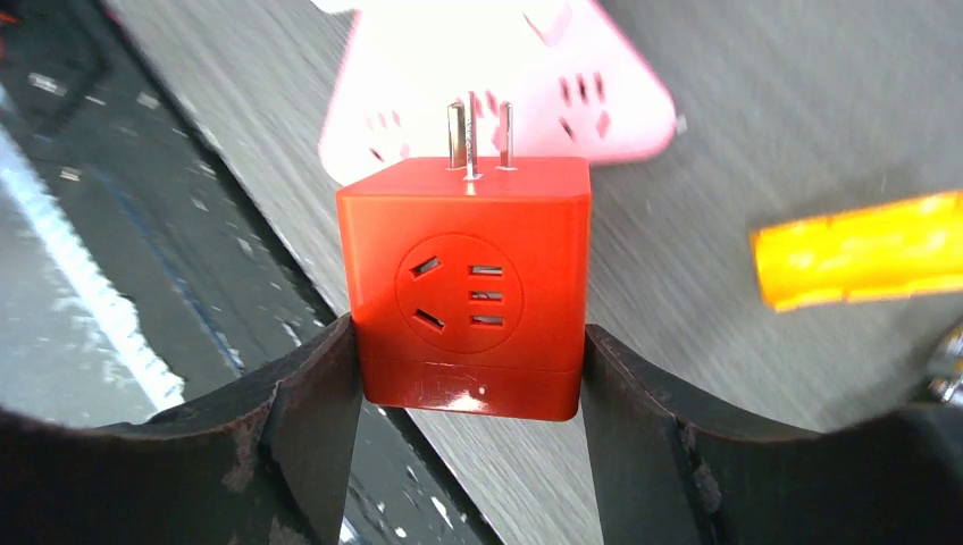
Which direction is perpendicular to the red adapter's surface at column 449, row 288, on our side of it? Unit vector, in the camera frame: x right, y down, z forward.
[-0.17, 0.36, -0.92]
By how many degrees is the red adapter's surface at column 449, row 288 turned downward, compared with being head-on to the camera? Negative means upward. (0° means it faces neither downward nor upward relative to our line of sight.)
24
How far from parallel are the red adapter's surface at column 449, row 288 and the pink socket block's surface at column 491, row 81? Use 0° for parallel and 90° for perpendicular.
5 degrees.
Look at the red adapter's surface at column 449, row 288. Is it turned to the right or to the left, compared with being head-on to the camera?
Left.
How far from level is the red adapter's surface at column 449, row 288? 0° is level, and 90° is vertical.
18 degrees.
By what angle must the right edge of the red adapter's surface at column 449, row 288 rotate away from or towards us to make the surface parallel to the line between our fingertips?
Turn it away from us by 10 degrees.
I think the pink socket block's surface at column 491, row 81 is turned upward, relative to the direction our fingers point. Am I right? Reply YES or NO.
YES
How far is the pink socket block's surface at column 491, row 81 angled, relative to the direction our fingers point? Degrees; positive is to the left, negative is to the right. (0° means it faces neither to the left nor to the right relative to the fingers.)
13
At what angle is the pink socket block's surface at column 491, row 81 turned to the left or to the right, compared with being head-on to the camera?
Left by 11 degrees.
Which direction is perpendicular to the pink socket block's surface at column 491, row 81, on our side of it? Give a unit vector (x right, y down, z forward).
[-0.21, 0.43, -0.88]
